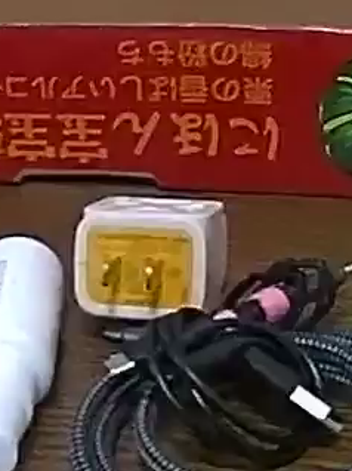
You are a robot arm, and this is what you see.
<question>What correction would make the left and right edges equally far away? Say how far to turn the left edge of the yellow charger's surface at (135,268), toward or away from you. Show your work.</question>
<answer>Normal (right, down, forward): x=-0.18, y=0.13, z=-0.98
Result: turn it 13 deg toward me</answer>
